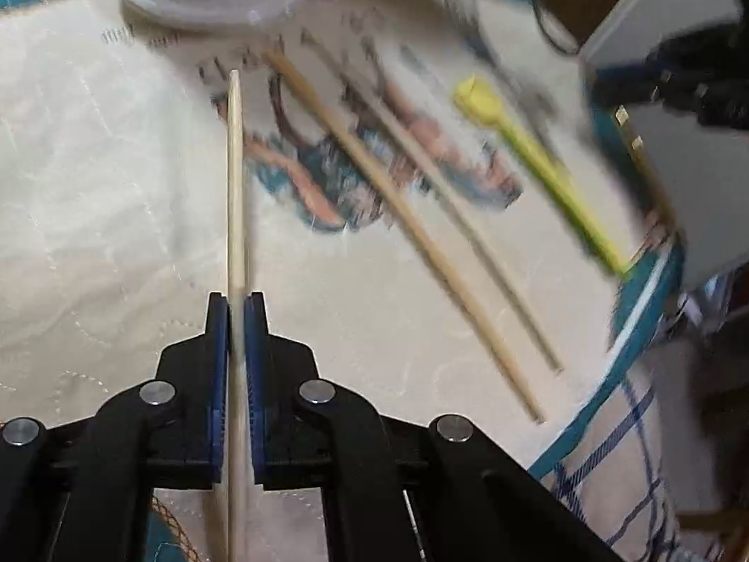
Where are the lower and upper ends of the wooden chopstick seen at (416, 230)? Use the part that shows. (540, 423) and (268, 49)
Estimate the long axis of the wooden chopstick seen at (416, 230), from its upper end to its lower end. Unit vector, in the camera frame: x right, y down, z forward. (0.58, 0.81, 0.01)
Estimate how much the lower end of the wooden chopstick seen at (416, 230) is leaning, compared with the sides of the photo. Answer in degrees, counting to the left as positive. -36
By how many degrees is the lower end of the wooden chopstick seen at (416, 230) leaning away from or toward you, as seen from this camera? 2 degrees toward
